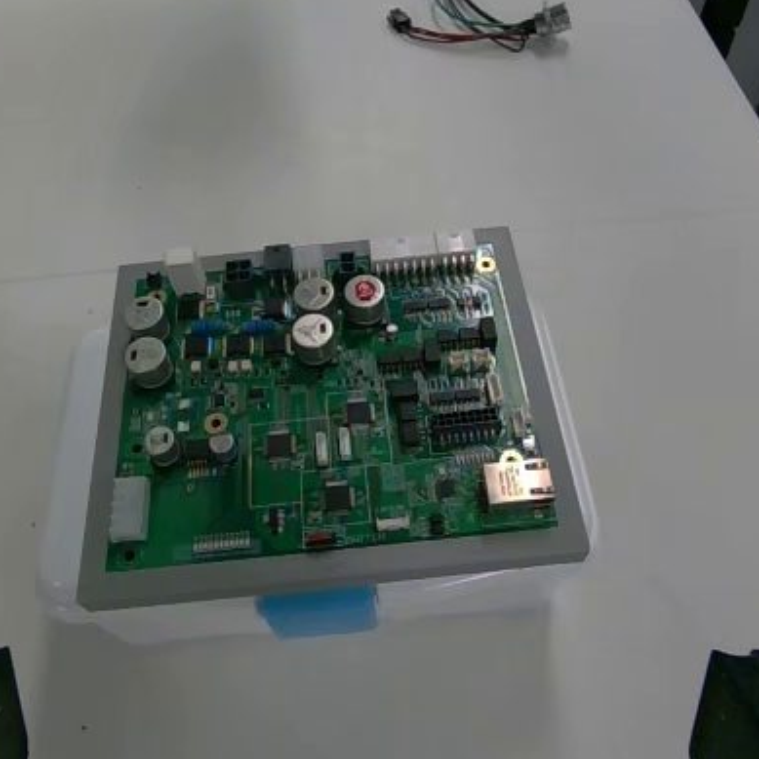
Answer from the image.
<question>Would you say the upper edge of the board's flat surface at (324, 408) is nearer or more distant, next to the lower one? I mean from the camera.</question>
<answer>more distant</answer>
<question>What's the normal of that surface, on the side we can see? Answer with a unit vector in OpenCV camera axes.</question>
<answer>x=-0.04, y=-0.49, z=-0.87</answer>
